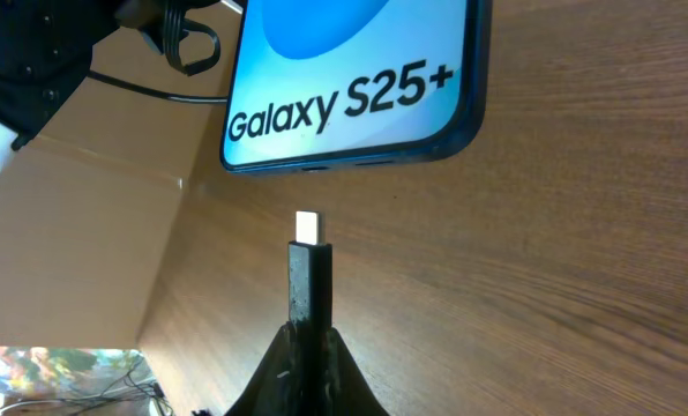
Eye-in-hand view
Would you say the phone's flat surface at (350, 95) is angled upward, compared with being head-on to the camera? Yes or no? yes
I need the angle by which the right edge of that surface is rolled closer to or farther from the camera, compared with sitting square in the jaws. closer by 37°
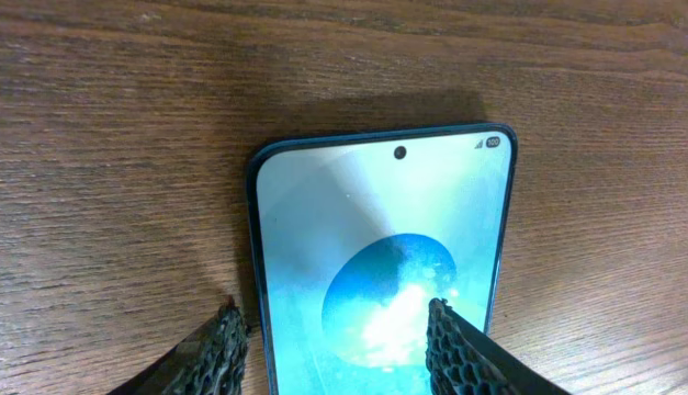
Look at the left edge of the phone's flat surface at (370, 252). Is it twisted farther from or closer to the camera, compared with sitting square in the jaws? closer
